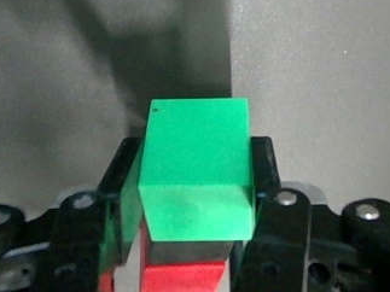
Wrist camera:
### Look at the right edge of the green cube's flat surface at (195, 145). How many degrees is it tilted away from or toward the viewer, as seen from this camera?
Toward by 2°

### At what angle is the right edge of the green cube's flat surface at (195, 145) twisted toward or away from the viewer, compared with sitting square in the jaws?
Away by 2°

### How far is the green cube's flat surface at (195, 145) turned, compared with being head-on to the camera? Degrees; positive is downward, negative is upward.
-38

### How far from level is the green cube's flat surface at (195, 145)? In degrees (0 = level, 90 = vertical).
90°

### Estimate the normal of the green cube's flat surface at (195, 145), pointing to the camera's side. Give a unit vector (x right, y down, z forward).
(-0.02, -0.62, -0.79)

